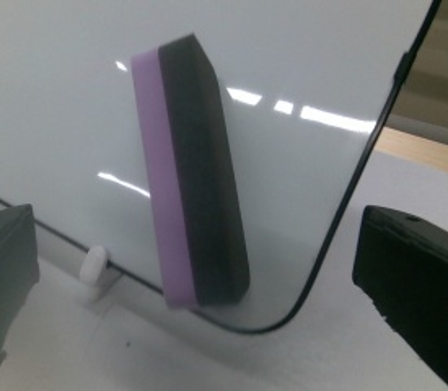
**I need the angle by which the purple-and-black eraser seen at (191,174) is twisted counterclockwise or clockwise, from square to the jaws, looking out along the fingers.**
10° CCW

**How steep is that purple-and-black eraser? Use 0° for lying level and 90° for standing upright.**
42°

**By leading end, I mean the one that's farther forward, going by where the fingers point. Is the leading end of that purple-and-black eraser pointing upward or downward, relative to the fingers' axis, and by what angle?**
67° up

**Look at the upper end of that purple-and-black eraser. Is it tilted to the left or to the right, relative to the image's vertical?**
left

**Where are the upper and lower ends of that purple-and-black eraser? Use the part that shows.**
(168,39) and (213,306)

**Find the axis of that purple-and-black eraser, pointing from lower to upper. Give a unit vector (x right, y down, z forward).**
(-0.17, -0.98, 0.05)

